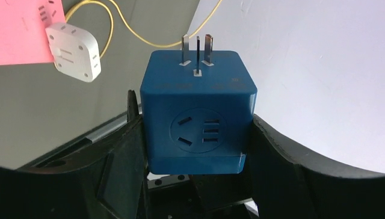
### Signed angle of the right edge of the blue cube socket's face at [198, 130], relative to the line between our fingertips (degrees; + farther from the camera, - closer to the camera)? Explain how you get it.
Normal (right, down, forward): (0.02, 0.55, -0.83)
Line between the fingertips: (1.00, 0.00, -0.03)
Result: 3

